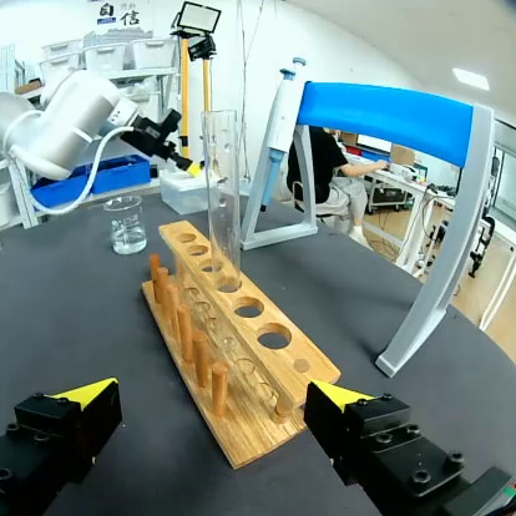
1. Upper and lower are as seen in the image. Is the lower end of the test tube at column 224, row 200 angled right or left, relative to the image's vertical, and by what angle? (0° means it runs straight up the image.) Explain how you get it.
Ends: lower column 227, row 292; upper column 220, row 110
Result: 2 degrees right
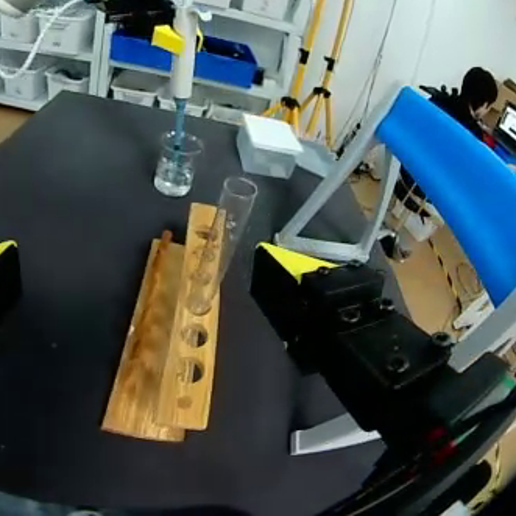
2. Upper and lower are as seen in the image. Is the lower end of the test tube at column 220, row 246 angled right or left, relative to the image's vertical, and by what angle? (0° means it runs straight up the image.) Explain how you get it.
Ends: lower column 192, row 313; upper column 243, row 178
Result: 21 degrees left
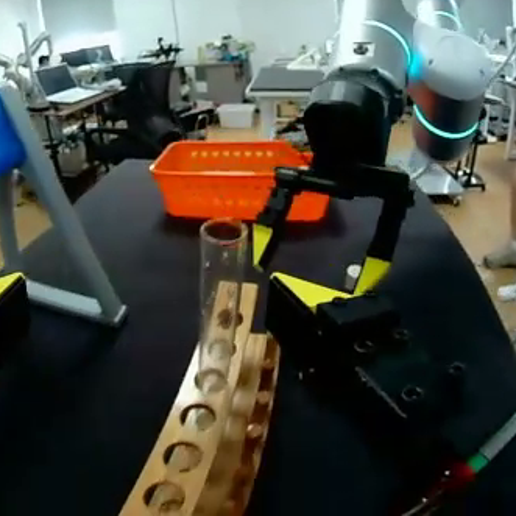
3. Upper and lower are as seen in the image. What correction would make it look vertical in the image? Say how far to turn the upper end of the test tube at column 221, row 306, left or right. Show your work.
Ends: upper column 224, row 219; lower column 213, row 392
Result: Turn it 4 degrees left
